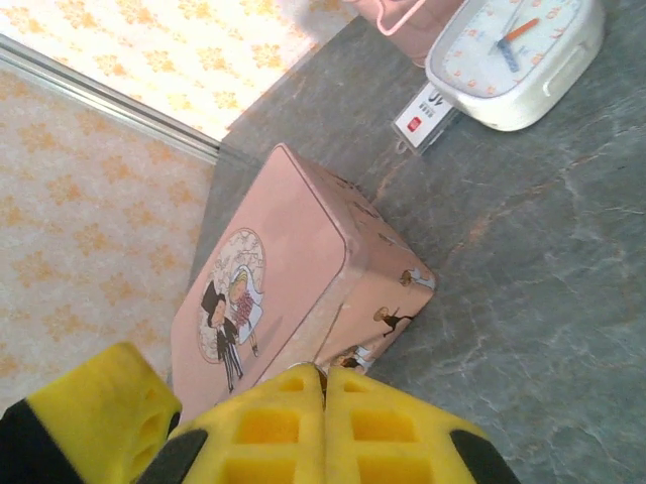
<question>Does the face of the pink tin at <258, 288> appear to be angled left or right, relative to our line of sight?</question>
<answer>left</answer>
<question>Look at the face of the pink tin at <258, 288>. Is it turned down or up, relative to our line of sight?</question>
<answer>up</answer>
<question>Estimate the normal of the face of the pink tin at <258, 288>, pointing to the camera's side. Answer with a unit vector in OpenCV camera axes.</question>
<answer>x=-0.77, y=-0.29, z=-0.57</answer>
